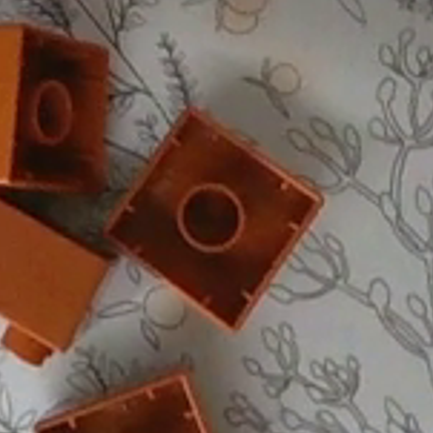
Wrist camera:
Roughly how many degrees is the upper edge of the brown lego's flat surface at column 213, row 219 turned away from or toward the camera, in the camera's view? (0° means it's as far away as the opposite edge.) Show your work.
Normal (right, down, forward): x=-0.05, y=-0.12, z=-0.99
Result: away from the camera by 7°
